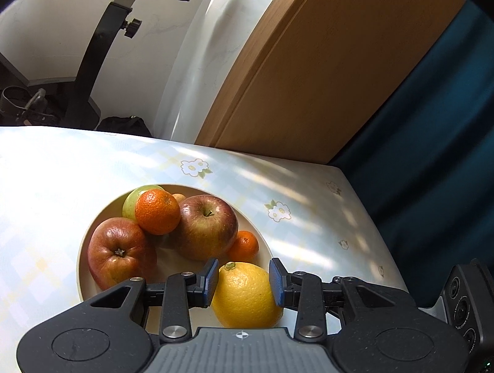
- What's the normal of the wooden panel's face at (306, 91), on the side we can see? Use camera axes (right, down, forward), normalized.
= (0.30, 0.78, -0.55)
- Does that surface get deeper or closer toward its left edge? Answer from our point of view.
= Closer
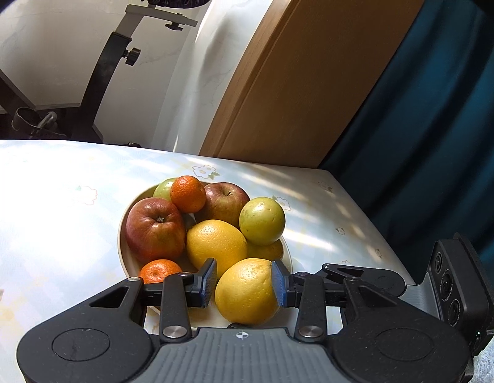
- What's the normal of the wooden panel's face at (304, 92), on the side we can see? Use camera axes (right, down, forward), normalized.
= (0.38, 0.70, -0.60)
